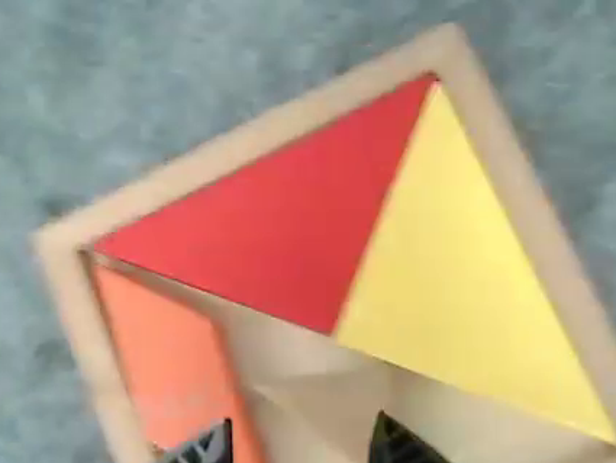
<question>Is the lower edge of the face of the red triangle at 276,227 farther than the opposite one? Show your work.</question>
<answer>Normal (right, down, forward): x=-0.17, y=-0.23, z=-0.96
Result: No.</answer>
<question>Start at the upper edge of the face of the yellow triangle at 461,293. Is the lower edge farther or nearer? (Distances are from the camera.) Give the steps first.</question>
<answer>Normal (right, down, forward): x=-0.11, y=-0.24, z=-0.97
Result: Nearer.</answer>
